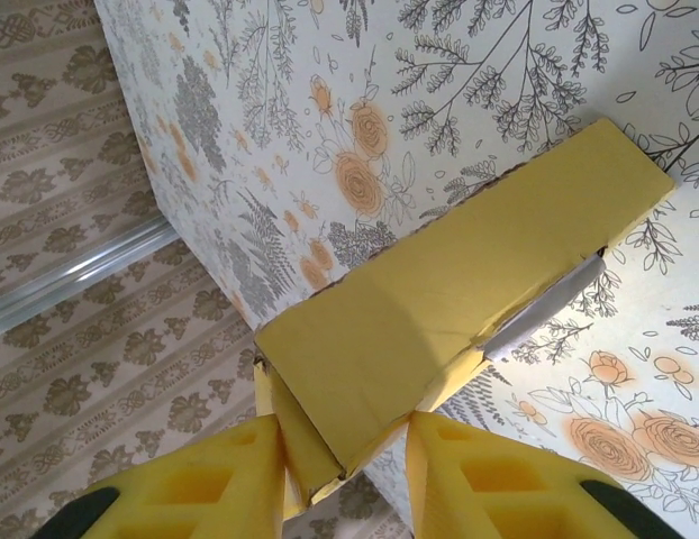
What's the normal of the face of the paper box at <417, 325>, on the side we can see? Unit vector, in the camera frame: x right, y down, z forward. x=0.18, y=-0.41, z=-0.90
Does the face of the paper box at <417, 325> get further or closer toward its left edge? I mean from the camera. closer
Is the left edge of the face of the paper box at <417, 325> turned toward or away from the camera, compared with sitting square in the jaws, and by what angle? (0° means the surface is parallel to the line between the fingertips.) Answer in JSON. {"direction": "toward", "degrees": 10}
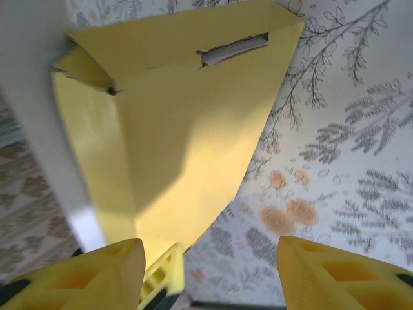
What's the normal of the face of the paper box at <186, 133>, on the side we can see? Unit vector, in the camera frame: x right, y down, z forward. x=0.74, y=0.53, z=-0.42
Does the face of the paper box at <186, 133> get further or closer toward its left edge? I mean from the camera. closer
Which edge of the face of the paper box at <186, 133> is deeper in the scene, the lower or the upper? lower
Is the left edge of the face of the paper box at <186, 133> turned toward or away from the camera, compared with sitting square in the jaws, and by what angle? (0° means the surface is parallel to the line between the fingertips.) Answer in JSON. {"direction": "toward", "degrees": 47}
